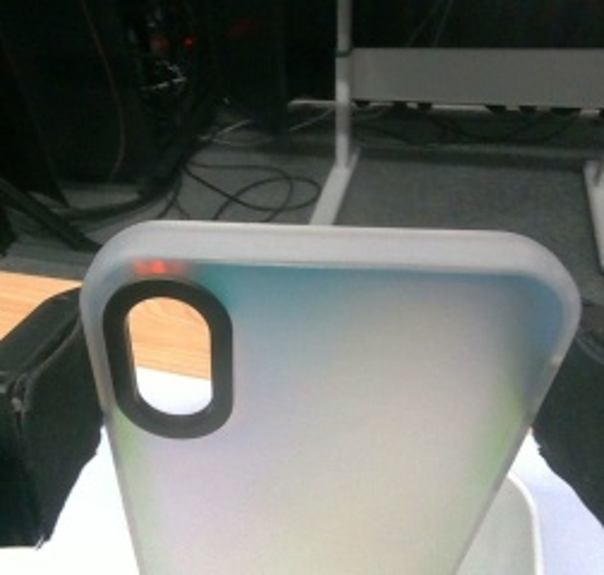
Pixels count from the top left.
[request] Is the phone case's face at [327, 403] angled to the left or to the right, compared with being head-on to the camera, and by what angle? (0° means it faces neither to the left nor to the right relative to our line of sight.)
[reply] 7° to the right
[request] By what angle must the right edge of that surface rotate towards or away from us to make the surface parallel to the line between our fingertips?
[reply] turn it 1° away from us
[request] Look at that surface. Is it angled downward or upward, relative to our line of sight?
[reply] downward
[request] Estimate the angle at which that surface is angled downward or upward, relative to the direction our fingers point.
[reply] 12° downward
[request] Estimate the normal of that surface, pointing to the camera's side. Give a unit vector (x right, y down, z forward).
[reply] x=0.06, y=0.50, z=-0.87
